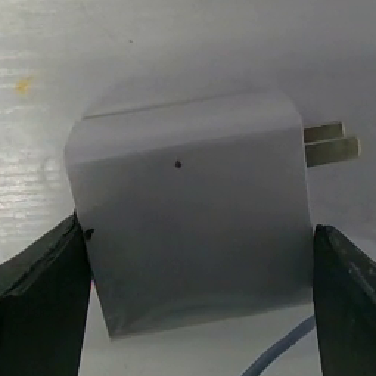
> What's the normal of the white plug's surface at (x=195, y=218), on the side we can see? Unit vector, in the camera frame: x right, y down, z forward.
x=0.07, y=0.35, z=-0.93
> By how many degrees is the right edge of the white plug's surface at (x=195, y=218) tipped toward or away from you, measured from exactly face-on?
5° away.
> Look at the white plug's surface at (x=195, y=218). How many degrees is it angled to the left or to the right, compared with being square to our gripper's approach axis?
10° right.
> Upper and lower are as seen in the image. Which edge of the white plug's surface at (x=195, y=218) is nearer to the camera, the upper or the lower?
Upper.
